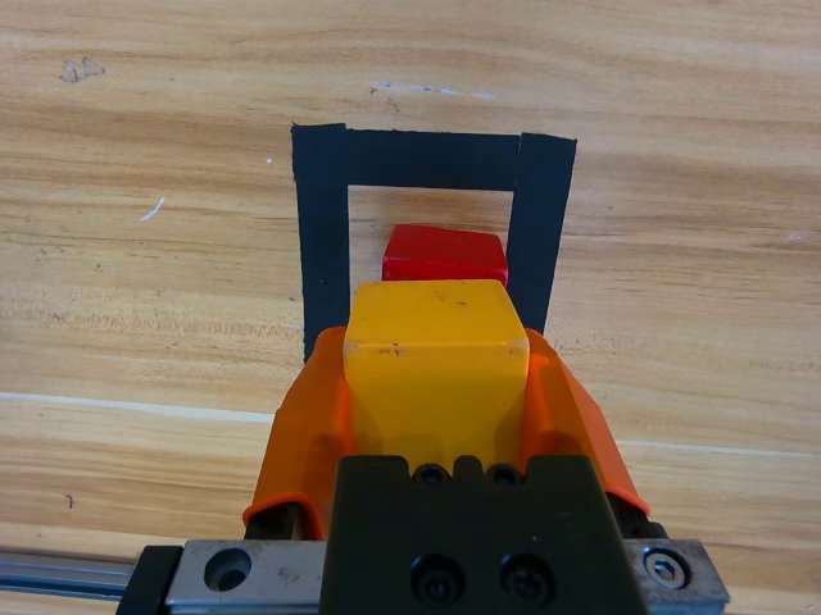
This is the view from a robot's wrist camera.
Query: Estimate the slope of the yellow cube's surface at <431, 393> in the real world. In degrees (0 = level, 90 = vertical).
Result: 3°
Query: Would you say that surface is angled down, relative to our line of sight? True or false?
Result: true
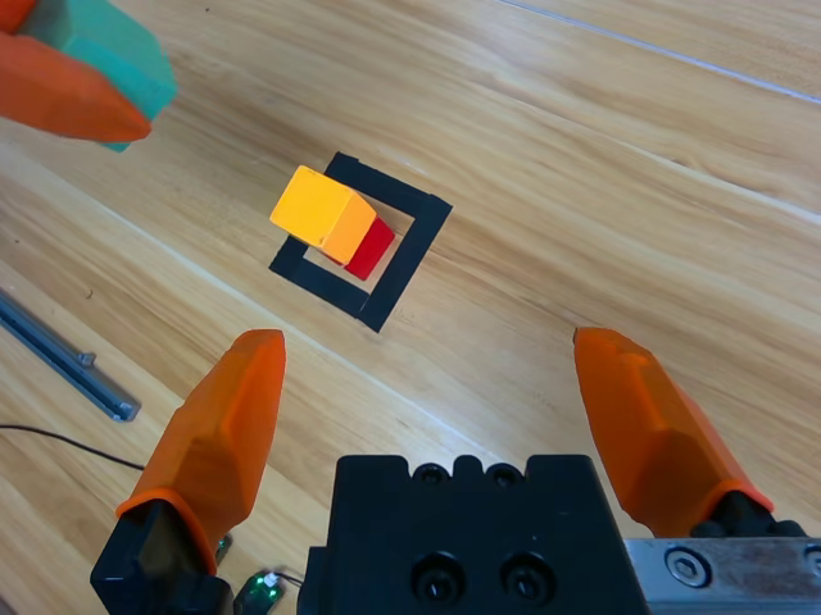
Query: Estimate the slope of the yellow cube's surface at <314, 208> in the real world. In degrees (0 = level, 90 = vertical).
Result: 1°
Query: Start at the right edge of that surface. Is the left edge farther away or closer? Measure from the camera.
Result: farther away
